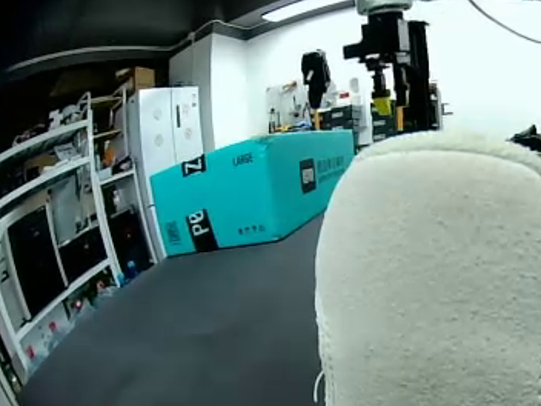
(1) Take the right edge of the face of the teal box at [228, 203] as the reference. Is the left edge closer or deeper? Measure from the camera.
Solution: deeper
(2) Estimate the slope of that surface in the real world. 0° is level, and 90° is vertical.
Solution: 88°
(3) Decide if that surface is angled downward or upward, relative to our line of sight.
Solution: down
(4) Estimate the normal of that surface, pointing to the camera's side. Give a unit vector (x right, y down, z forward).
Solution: [-0.50, 0.24, -0.83]
